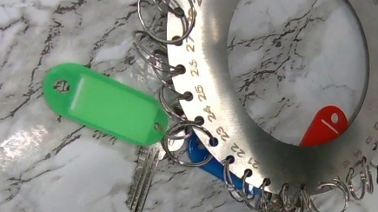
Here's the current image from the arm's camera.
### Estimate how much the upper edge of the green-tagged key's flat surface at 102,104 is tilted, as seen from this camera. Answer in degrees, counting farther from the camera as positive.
6

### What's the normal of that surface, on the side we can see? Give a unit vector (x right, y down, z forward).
(0.11, -0.11, -0.99)

